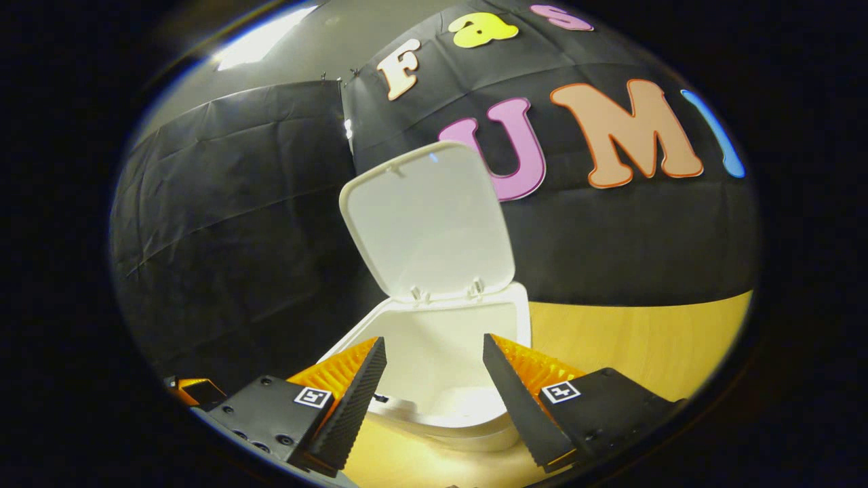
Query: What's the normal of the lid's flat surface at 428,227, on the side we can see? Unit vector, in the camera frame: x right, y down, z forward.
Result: (-0.31, 0.41, -0.86)
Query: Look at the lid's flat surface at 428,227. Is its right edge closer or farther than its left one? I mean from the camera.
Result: Closer
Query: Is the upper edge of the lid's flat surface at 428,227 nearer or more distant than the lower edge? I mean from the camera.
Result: Nearer
